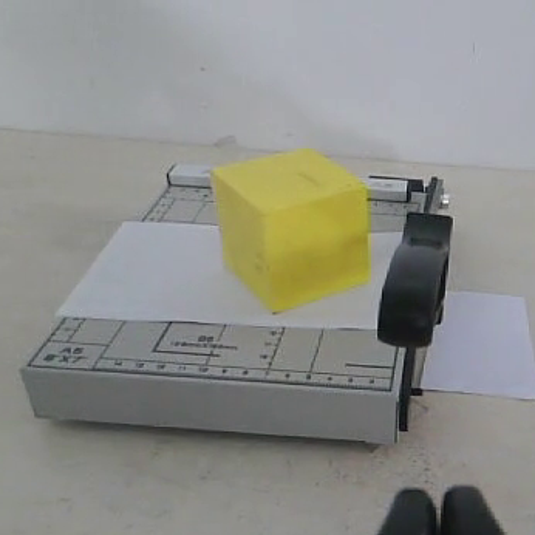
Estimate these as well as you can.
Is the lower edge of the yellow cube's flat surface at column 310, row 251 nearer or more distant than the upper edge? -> More distant
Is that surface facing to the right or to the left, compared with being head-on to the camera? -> To the right
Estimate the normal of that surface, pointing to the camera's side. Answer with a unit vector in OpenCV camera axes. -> (0.45, 0.44, -0.78)
